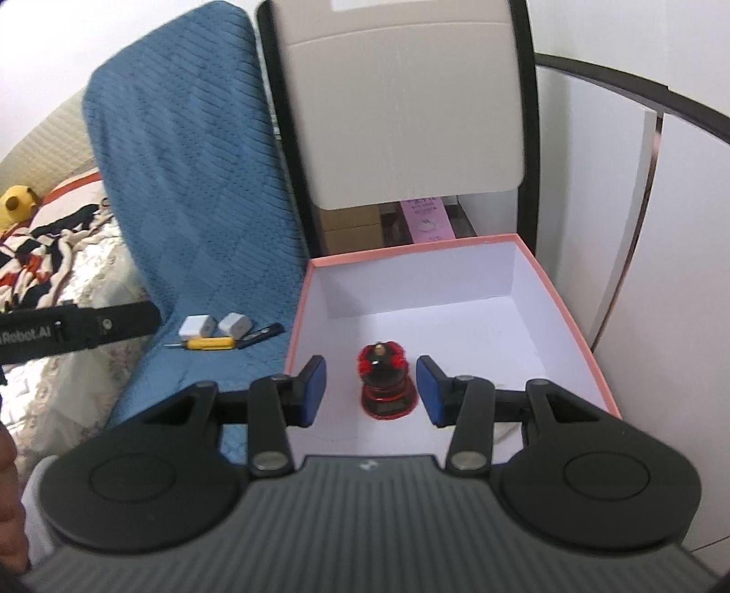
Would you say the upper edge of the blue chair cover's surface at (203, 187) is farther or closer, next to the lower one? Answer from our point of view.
closer
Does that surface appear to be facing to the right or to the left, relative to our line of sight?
left
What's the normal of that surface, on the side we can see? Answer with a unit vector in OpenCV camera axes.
(-0.12, 0.59, -0.80)
